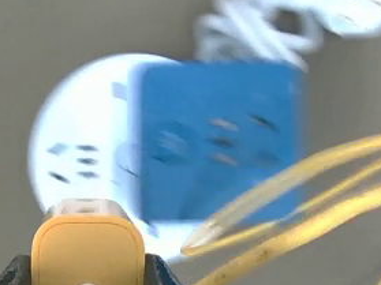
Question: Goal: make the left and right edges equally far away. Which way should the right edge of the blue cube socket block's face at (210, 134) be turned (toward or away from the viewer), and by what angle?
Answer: Turn it toward the viewer by 9°.

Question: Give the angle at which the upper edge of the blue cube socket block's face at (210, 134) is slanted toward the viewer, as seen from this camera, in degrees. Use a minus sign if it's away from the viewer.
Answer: -7

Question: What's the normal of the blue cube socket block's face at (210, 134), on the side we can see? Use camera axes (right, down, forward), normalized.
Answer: (0.11, -0.11, -0.99)

